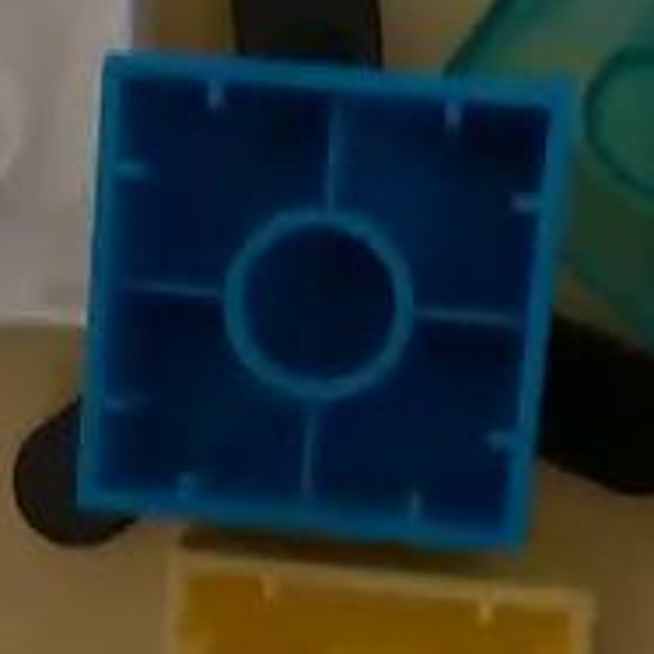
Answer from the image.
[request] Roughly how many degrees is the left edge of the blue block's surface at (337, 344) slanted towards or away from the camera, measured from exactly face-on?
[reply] 11 degrees away from the camera
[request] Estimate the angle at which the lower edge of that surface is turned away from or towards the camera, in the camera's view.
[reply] 2 degrees away from the camera
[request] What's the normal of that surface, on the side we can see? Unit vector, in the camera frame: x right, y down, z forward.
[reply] (-0.19, 0.02, -0.98)
